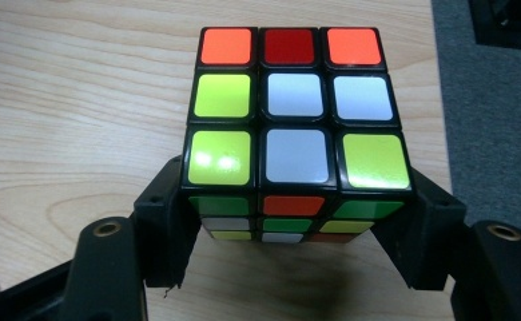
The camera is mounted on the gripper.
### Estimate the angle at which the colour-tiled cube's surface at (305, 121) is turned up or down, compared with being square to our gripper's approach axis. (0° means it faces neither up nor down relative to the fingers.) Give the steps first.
Normal (right, down, forward): x=0.03, y=-0.34, z=-0.94
Fingers: x=-0.02, y=-0.31, z=0.95
Result: 38° up

